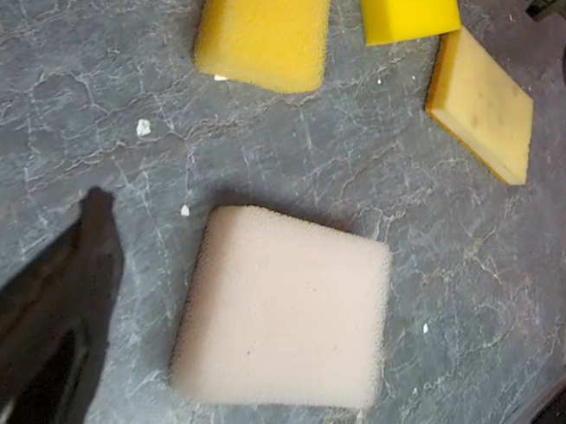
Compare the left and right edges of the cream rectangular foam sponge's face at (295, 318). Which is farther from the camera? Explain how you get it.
Normal (right, down, forward): (0.60, 0.06, -0.80)
Result: right
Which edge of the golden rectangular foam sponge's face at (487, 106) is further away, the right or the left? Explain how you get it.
Normal (right, down, forward): (0.61, 0.05, -0.79)
Result: right
